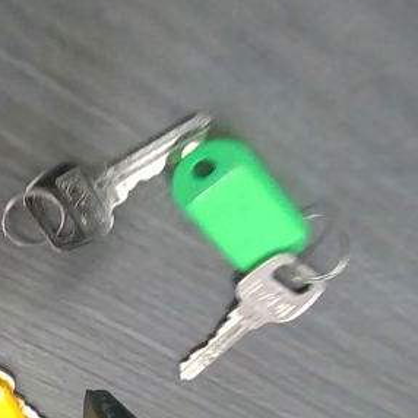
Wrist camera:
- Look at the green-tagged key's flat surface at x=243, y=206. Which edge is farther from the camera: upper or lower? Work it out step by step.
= Normal (right, down, forward): (0.24, 0.48, -0.84)
Result: Lower
